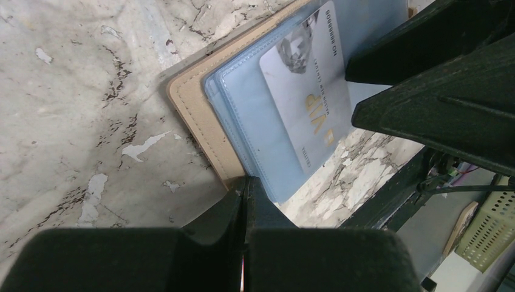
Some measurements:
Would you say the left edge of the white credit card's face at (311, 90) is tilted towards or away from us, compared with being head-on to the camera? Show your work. Normal (right, down, forward): [0.59, 0.33, -0.73]
Result: towards us
